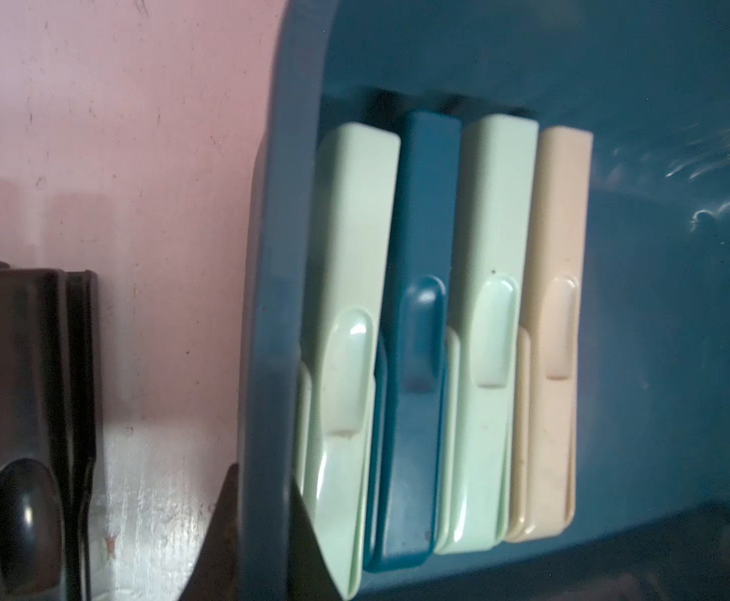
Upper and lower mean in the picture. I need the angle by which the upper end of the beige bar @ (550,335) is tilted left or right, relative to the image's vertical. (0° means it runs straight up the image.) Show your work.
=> Ends: upper (563,125); lower (536,553)
Result: 3° right
